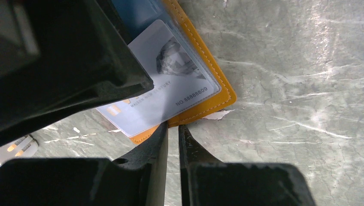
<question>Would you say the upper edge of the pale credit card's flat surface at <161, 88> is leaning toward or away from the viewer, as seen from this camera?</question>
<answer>Toward</answer>
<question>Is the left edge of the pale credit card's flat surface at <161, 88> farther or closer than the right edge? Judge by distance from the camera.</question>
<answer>Farther</answer>
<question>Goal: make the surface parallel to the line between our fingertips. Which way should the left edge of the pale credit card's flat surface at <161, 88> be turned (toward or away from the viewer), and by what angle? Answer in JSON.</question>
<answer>{"turn": "toward", "degrees": 11}</answer>
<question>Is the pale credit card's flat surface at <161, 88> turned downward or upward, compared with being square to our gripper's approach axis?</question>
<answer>Up</answer>
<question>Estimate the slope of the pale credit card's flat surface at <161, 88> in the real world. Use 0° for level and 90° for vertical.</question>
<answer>5°</answer>
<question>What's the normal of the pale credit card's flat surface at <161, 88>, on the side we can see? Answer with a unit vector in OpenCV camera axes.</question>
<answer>[-0.19, 0.50, -0.85]</answer>
